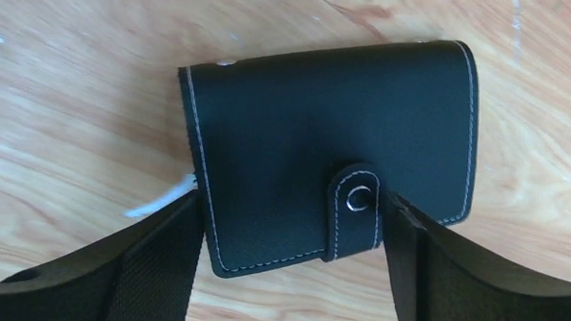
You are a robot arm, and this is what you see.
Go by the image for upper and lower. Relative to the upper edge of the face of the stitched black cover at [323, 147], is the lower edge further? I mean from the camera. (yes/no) Yes
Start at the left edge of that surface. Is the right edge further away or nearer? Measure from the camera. Further away
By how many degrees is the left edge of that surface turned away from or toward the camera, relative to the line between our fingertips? 16° toward
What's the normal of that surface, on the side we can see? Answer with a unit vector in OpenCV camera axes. (0.21, 0.24, -0.95)
